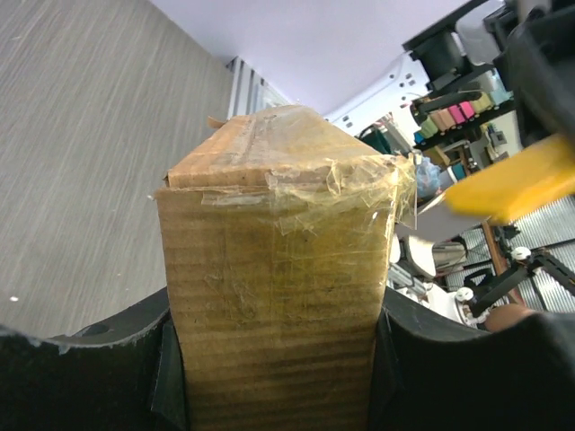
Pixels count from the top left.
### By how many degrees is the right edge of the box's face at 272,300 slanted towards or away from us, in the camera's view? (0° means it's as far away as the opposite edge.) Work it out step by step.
Normal (right, down, forward): x=0.08, y=0.32, z=-0.94
Result: 3 degrees away.

